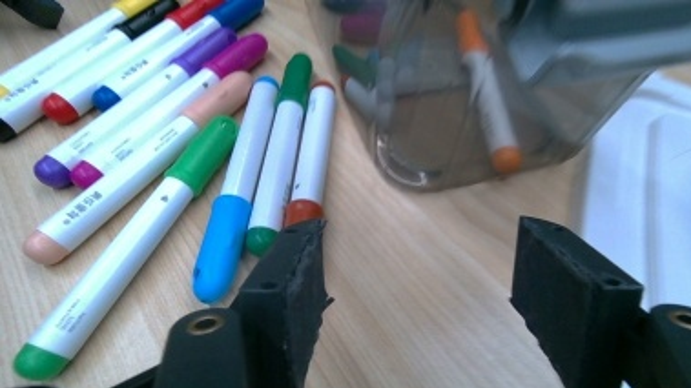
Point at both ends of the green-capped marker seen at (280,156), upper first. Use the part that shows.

(304,54) and (256,255)

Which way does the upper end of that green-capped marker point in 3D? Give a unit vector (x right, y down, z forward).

x=0.09, y=-0.80, z=0.59

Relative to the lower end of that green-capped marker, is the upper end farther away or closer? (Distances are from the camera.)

Farther away.

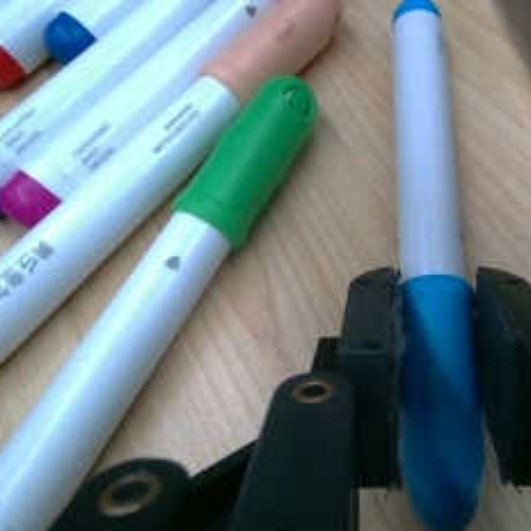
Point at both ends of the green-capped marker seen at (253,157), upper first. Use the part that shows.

(306,85) and (200,229)

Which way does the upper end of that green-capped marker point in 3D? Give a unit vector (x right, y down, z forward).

x=0.51, y=-0.81, z=0.30

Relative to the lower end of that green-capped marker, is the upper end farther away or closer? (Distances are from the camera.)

Farther away.

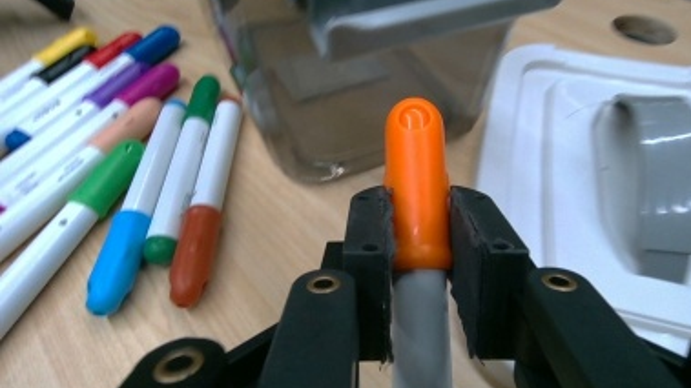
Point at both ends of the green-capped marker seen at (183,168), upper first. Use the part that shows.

(211,75) and (154,263)

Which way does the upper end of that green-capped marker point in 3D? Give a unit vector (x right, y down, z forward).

x=-0.04, y=-0.78, z=0.63

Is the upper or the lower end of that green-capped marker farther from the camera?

The upper end.

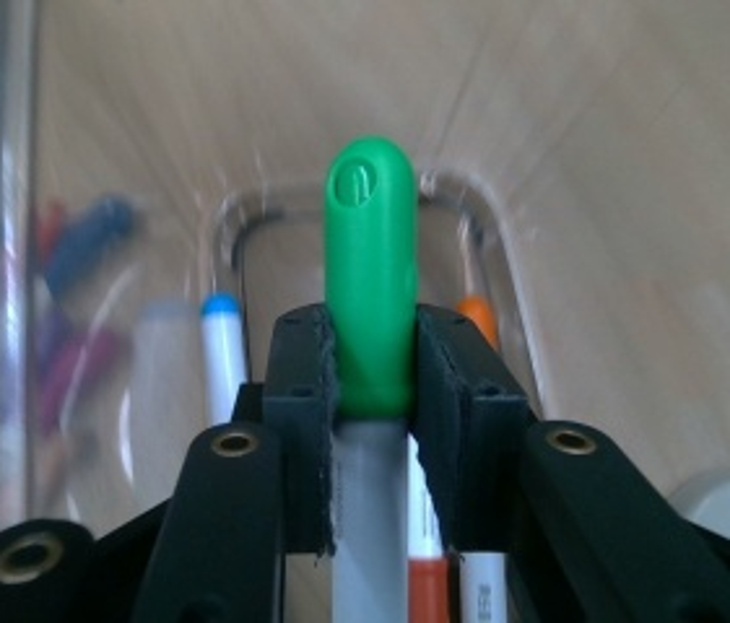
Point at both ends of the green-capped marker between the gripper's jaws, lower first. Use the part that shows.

(377,417) and (370,138)

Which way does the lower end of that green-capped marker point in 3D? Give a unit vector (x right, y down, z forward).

x=0.03, y=1.00, z=-0.06

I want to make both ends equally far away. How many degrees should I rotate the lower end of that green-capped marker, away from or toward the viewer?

Turn it away from the viewer by 7°.

